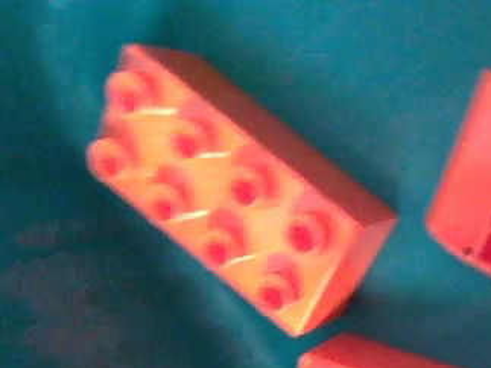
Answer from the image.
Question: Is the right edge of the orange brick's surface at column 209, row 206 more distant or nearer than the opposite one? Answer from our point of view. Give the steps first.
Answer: Normal (right, down, forward): (-0.58, 0.06, -0.81)
Result: nearer

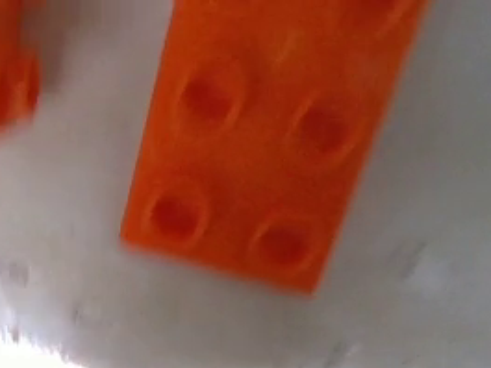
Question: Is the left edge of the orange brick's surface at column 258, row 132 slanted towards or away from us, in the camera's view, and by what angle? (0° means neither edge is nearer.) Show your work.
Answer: Normal (right, down, forward): (0.01, 0.15, -0.99)
Result: 1 deg towards

